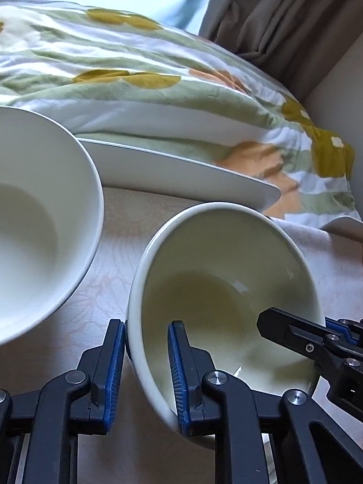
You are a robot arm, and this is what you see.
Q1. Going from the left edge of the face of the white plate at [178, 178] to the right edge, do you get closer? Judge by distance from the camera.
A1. No

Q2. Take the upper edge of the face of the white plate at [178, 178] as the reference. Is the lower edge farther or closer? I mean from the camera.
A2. Farther

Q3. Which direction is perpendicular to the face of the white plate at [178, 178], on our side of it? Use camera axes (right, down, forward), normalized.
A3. (0.21, 0.79, -0.57)

